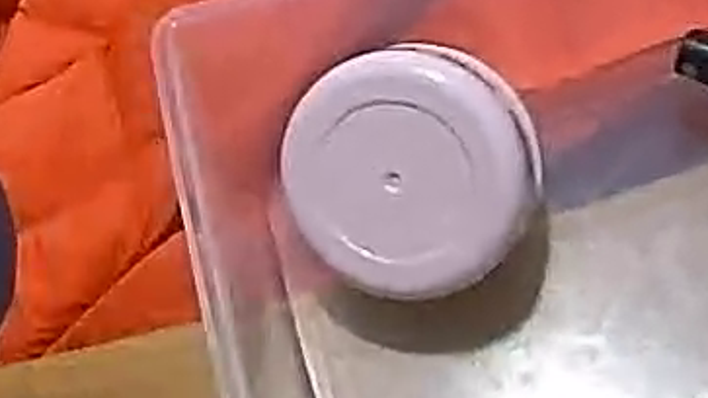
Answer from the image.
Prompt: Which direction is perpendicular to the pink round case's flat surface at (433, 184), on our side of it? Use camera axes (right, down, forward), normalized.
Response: [-0.31, 0.19, -0.93]

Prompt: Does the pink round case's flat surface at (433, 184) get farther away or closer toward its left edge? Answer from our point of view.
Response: Farther away

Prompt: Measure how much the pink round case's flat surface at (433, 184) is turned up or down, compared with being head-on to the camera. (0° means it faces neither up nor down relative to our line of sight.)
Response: Down by 11 deg

